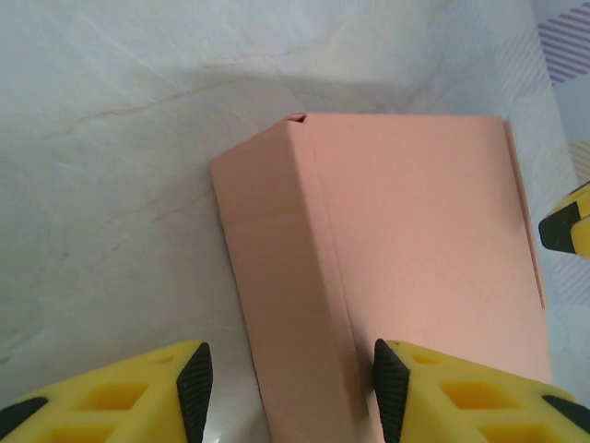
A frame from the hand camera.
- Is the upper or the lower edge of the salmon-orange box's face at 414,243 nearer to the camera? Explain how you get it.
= Normal (right, down, forward): (0.65, -0.13, -0.75)
Result: The lower edge.
